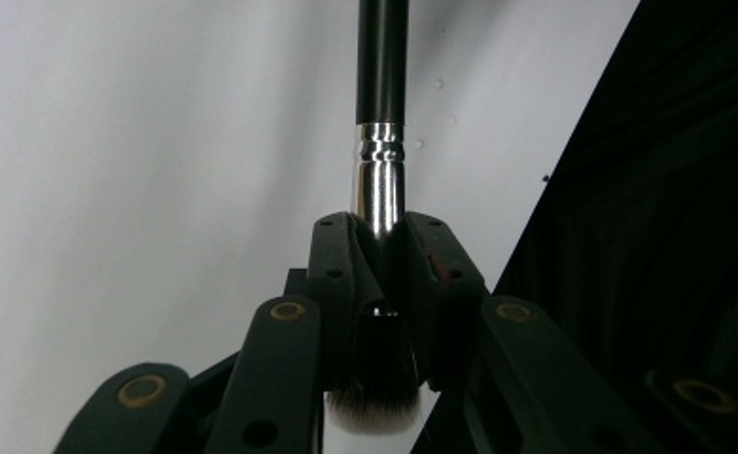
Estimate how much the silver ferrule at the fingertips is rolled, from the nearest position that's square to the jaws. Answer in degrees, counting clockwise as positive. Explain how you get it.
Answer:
Ends: upper (377, 123); lower (383, 241)
Axis, lower to upper (right, down, forward): (-0.05, -0.97, -0.24)
Fingers: (-0.07, -0.30, 0.95)
Result: -4
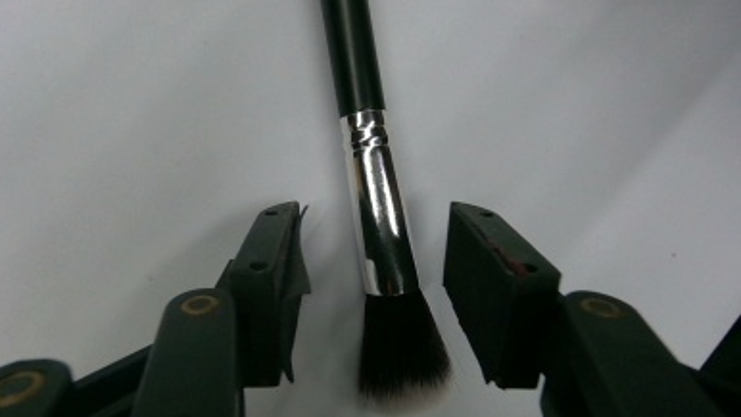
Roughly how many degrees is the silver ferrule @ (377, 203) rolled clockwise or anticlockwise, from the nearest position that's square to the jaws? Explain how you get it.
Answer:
Ends: upper (362, 111); lower (391, 295)
Axis, lower to upper (right, down, forward): (-0.16, -0.99, -0.03)
Fingers: (-0.08, -0.28, 0.96)
Result: 10° anticlockwise
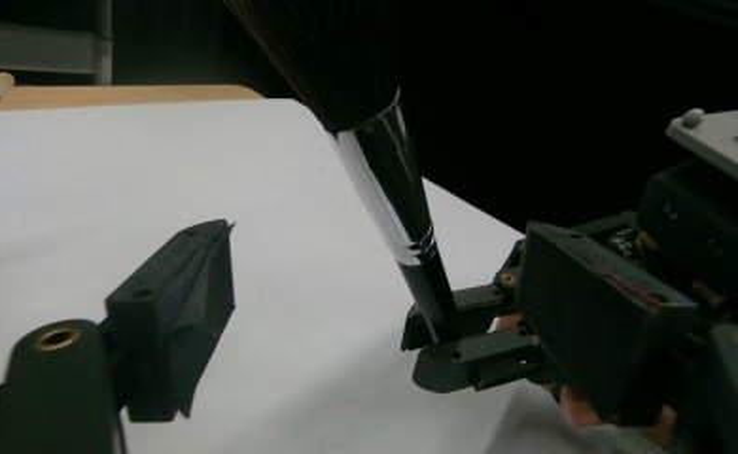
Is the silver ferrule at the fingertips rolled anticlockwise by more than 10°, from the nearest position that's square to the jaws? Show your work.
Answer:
Ends: lower (420, 263); upper (363, 110)
Axis, upper to lower (right, down, forward): (0.30, 0.62, 0.72)
Fingers: (-0.07, -0.30, 0.95)
Result: Yes
